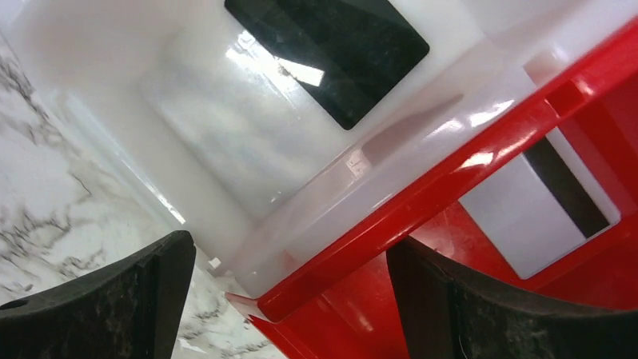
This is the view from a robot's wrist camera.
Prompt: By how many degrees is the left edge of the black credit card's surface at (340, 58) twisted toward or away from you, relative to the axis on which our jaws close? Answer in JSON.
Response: {"direction": "away", "degrees": 7}

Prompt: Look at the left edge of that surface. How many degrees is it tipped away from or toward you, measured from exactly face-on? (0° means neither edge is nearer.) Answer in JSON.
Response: {"direction": "away", "degrees": 1}

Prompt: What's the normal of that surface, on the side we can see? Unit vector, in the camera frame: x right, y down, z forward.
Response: x=-0.08, y=0.20, z=-0.98

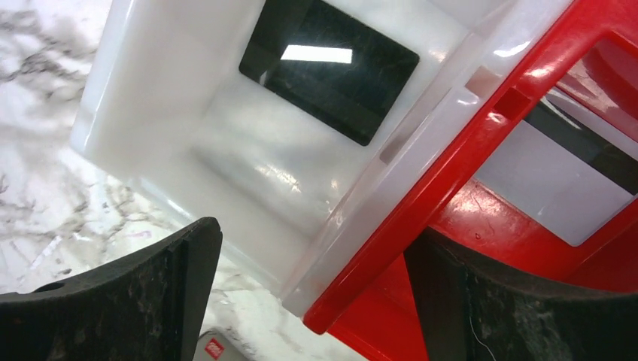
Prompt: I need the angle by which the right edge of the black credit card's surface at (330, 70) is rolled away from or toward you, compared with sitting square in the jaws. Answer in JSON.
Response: {"direction": "toward", "degrees": 13}

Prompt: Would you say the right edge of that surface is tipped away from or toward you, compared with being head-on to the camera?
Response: toward

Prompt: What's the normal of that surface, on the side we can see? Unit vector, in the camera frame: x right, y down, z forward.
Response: x=-0.23, y=0.28, z=-0.93

